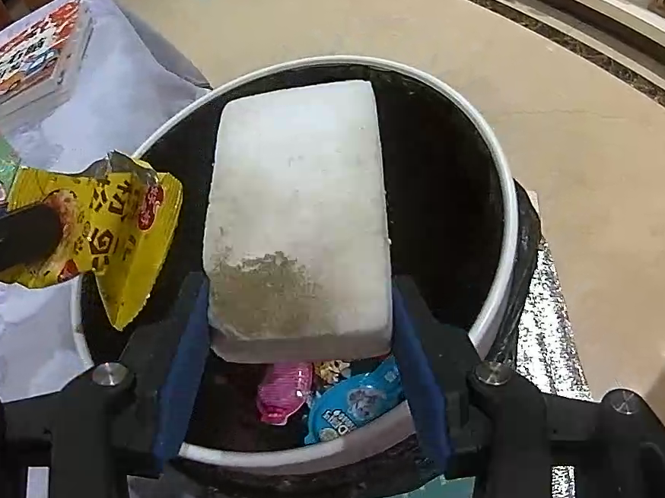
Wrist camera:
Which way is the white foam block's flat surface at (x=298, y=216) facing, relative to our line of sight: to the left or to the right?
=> To the left
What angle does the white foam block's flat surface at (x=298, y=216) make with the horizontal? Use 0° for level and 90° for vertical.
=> 8 degrees
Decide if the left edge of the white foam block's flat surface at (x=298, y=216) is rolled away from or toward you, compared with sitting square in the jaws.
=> Away from me
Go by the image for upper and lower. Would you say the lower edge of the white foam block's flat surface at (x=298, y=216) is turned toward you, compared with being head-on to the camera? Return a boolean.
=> True
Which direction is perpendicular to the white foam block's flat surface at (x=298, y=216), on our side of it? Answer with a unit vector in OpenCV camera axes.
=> x=-0.16, y=-0.43, z=-0.89
